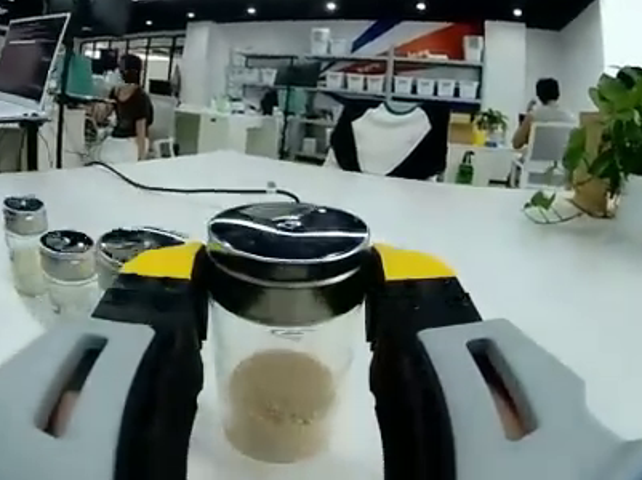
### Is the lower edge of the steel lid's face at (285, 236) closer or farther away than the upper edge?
Closer

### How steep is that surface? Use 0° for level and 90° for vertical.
8°

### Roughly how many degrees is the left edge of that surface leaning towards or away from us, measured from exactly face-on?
4° towards

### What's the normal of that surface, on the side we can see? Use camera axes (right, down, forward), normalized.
x=0.07, y=-0.86, z=-0.50

